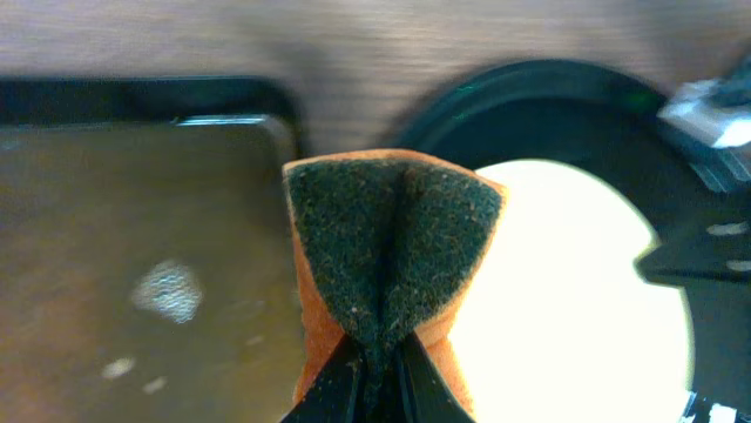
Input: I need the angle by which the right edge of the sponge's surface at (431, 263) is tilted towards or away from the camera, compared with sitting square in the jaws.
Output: 4 degrees towards
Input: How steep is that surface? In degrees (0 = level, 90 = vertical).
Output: 18 degrees
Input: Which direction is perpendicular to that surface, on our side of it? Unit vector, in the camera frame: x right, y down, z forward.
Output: (-0.07, -0.15, -0.99)
